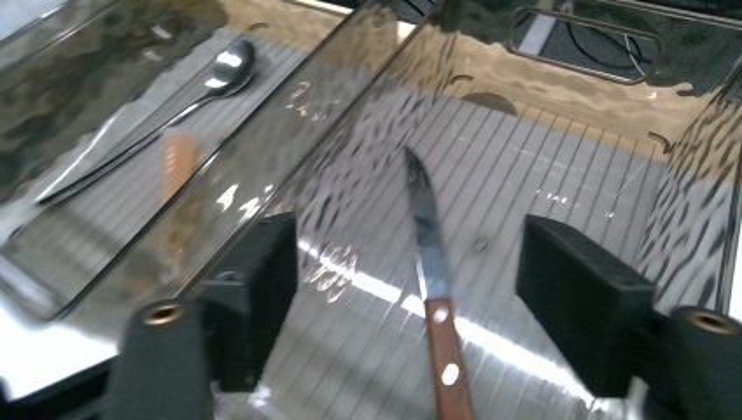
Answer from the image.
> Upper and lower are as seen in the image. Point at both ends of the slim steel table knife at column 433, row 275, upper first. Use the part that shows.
column 415, row 148 and column 454, row 418
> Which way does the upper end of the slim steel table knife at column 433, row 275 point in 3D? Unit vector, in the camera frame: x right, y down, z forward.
x=-0.05, y=-0.84, z=0.53
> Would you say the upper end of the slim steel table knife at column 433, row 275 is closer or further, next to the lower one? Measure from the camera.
Further
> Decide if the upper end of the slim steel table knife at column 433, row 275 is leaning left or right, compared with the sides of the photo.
Left
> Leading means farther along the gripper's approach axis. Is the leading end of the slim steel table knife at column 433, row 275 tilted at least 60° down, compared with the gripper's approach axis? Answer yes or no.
No
